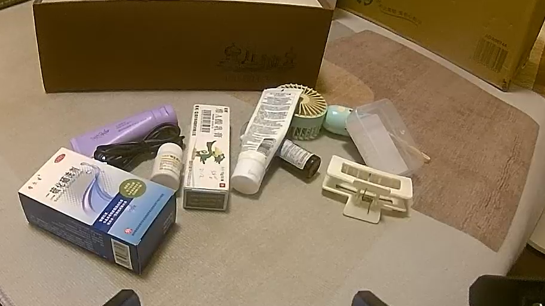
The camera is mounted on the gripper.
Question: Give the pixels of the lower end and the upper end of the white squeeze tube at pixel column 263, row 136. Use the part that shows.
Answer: column 239, row 194 and column 288, row 79

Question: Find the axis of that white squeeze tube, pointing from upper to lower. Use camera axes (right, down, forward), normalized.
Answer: [-0.26, 0.67, -0.69]

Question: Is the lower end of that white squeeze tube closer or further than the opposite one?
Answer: Closer.

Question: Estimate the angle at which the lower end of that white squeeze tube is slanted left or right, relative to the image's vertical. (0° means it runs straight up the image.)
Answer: 23 deg left.

